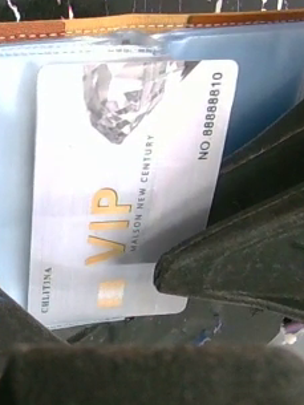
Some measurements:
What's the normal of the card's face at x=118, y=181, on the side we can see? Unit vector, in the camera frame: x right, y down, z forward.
x=0.41, y=0.49, z=-0.77
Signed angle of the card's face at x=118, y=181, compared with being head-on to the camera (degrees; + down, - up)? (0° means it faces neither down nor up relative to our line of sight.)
29
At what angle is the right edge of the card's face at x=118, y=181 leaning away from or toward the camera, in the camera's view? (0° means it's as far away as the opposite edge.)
24 degrees away
